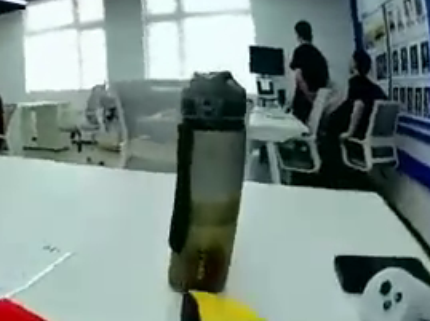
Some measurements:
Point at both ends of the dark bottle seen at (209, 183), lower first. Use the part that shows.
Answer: (191, 293) and (213, 72)
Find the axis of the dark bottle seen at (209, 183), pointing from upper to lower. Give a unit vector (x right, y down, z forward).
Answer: x=-0.07, y=0.98, z=0.20
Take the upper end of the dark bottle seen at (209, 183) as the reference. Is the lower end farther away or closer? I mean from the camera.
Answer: farther away
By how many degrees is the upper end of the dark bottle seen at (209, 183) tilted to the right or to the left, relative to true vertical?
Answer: 1° right
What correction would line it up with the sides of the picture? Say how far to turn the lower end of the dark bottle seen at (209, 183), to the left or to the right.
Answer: turn it 6° right
